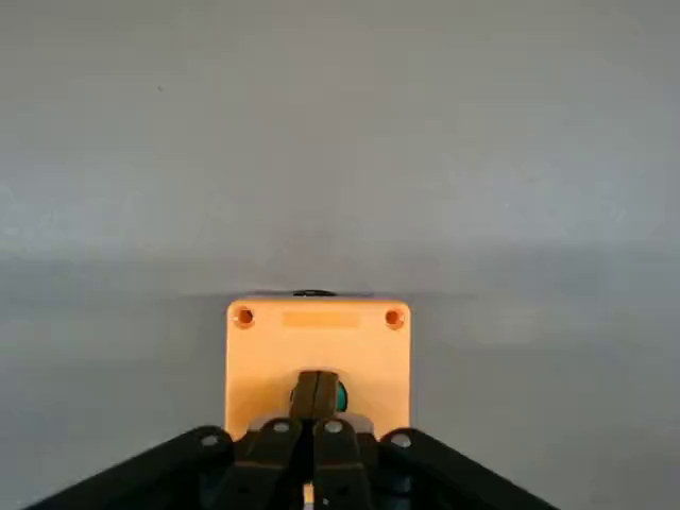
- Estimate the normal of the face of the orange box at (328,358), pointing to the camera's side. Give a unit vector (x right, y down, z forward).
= [0.06, -0.06, -1.00]
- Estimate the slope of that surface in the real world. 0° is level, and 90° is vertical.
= 4 degrees
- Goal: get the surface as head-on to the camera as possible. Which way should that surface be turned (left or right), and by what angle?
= turn it left by 2 degrees
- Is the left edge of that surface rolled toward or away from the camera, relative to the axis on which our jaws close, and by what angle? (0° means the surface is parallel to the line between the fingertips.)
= toward by 5 degrees
